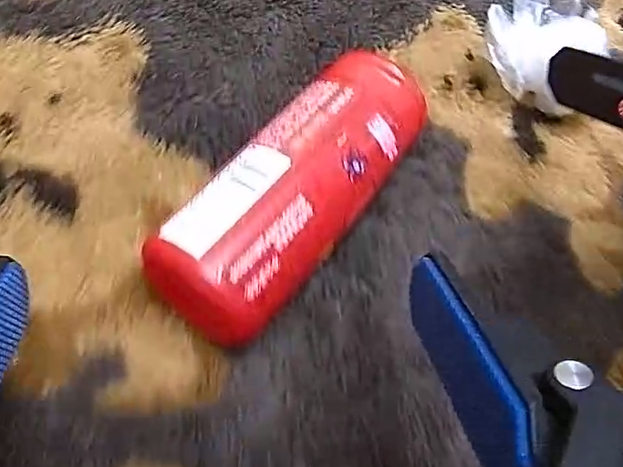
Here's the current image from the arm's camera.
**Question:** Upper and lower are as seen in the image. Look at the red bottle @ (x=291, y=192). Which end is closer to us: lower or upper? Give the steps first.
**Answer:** Ends: lower (x=179, y=317); upper (x=398, y=63)
Axis, upper to lower (right, down, forward): (-0.55, 0.69, -0.47)
Result: the lower end

